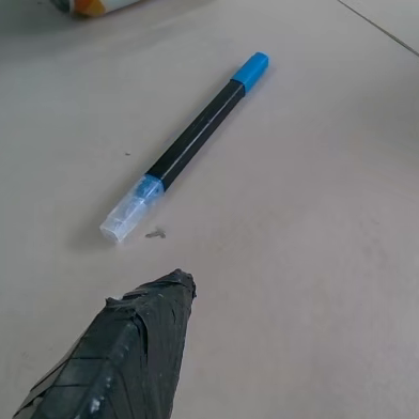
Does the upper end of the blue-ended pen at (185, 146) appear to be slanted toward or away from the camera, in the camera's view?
away from the camera
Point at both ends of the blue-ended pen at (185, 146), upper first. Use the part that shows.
(265, 54) and (107, 238)
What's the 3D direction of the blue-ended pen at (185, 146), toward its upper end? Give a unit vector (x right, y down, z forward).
(0.51, -0.71, 0.49)
